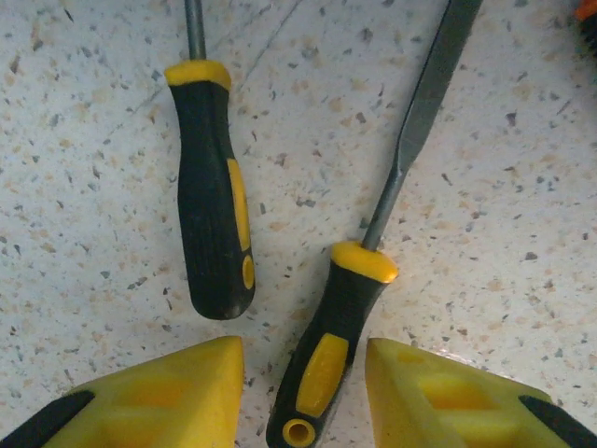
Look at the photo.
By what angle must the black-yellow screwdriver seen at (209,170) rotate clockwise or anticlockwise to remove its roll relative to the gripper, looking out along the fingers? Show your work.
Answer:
Ends: upper (188,0); lower (228,319)
Axis, lower to upper (right, down, forward): x=-0.11, y=-0.99, z=-0.07
Fingers: x=0.02, y=-0.46, z=0.89
Result: Turn it 7° clockwise.
